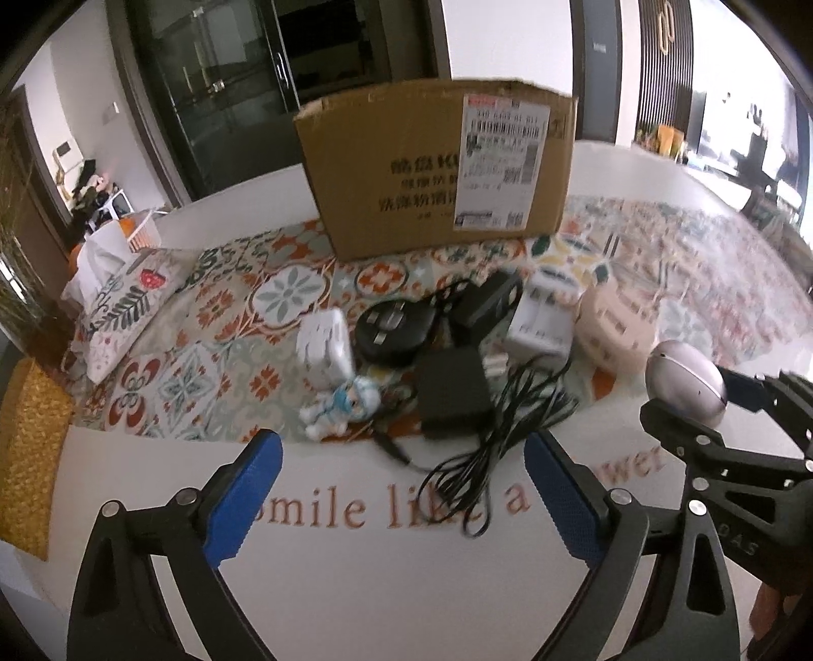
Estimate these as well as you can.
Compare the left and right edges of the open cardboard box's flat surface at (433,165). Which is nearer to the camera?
the left edge
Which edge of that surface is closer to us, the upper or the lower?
the upper edge
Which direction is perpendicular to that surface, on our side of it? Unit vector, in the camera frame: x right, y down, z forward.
x=0.08, y=0.76, z=-0.64
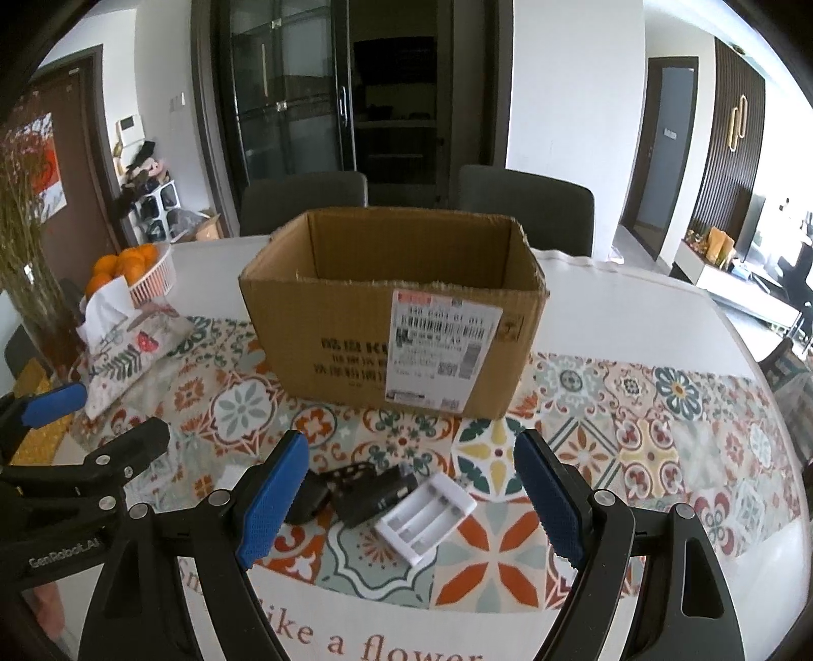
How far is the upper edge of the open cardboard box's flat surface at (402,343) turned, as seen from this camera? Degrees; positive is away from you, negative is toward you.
-45
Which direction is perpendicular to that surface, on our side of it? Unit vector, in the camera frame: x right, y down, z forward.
x=-0.14, y=0.66, z=-0.73
